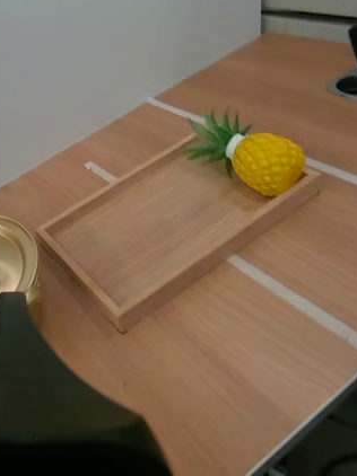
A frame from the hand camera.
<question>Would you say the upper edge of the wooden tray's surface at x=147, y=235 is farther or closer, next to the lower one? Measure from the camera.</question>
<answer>farther</answer>
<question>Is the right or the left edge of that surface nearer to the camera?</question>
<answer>right</answer>
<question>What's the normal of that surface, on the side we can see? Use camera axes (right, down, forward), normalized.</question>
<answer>x=-0.08, y=-0.69, z=-0.72</answer>
